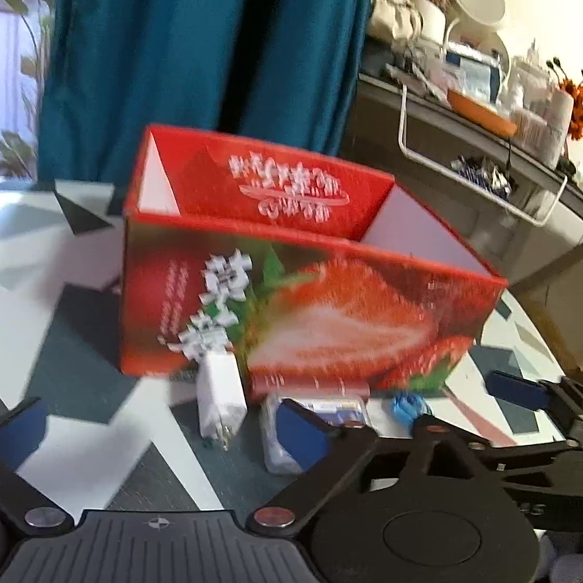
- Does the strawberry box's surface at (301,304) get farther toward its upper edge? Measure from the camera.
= nope
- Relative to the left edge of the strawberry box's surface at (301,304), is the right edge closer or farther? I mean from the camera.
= farther
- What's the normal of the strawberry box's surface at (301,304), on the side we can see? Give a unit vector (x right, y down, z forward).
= (0.24, 0.58, -0.78)
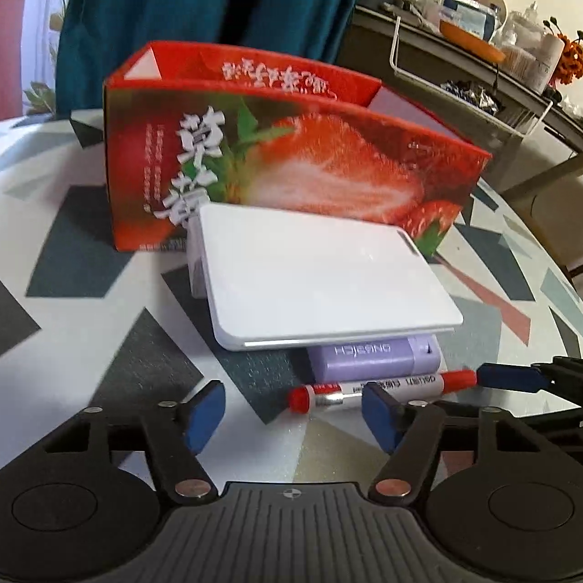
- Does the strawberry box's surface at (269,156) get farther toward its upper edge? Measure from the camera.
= nope
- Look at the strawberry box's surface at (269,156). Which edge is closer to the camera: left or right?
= left
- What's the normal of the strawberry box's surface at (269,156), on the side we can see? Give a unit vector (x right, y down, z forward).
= (0.25, 0.73, -0.64)
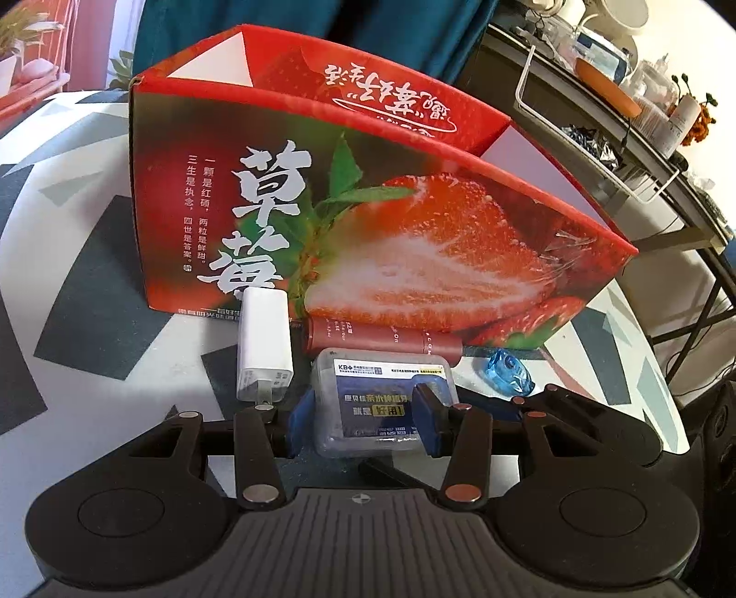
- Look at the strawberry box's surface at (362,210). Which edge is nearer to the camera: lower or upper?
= upper
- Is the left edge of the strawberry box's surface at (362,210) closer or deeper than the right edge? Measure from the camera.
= closer
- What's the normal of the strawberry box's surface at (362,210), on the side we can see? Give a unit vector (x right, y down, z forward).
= (0.14, 0.76, -0.64)
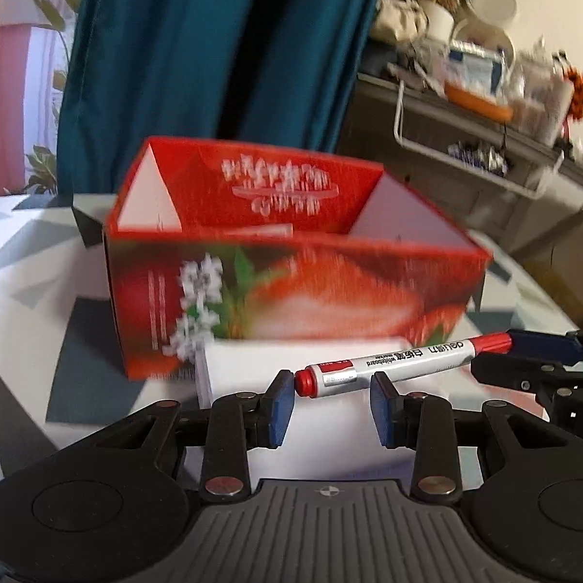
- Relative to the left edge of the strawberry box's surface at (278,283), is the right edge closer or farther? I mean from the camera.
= farther
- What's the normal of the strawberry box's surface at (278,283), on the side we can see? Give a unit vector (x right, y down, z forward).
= (0.25, 0.59, -0.77)
